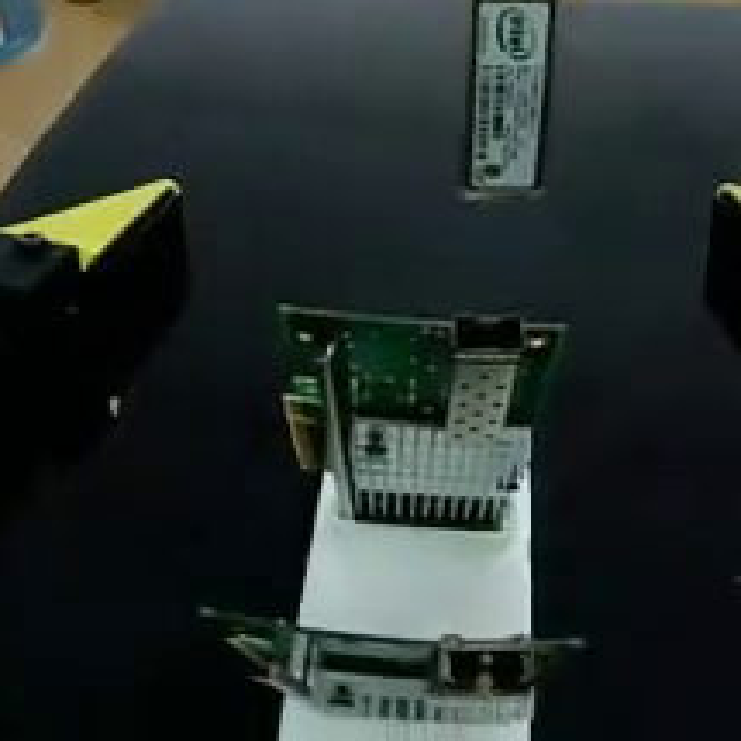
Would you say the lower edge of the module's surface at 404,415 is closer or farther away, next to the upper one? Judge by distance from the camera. farther away
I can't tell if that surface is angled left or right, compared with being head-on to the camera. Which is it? left
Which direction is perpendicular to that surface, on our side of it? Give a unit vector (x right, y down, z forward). [-0.13, 0.80, -0.59]
